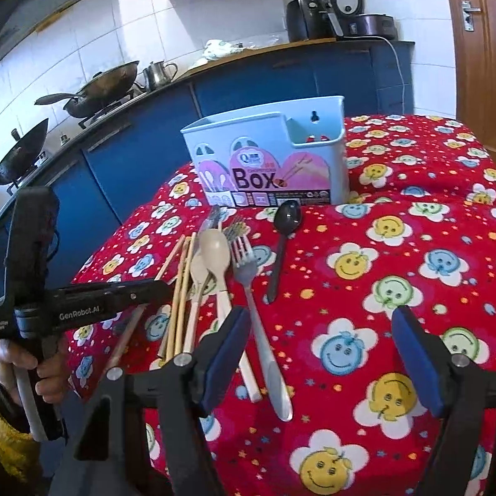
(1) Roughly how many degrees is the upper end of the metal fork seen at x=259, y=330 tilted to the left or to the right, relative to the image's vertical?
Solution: 15 degrees to the left
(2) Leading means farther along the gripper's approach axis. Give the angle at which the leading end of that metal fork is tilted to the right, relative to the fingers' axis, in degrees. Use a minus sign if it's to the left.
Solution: -22
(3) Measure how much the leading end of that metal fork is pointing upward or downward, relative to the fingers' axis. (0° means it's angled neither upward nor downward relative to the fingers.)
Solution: 24 degrees upward
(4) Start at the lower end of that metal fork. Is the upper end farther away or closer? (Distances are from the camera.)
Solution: farther away
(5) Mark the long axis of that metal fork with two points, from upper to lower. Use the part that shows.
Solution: x=238, y=236 and x=287, y=421
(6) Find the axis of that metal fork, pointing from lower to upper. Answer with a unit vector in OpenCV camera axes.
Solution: [-0.14, -0.60, 0.79]
